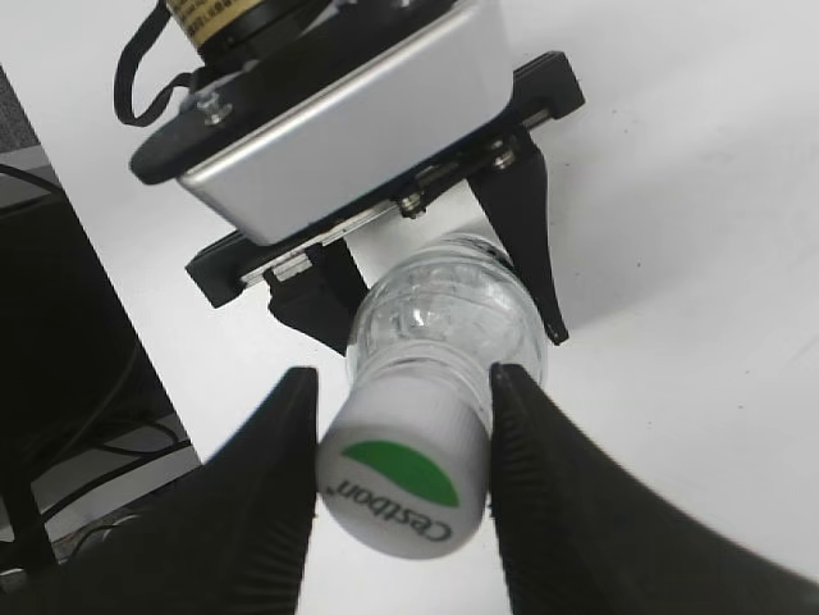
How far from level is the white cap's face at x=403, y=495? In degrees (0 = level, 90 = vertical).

13 degrees

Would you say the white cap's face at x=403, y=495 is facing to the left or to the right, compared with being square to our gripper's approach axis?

To the left

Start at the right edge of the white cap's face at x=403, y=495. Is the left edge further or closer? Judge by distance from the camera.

Further

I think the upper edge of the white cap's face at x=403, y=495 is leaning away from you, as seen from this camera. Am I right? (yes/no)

No

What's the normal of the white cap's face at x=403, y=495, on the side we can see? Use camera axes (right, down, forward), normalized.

x=-0.23, y=0.38, z=-0.90

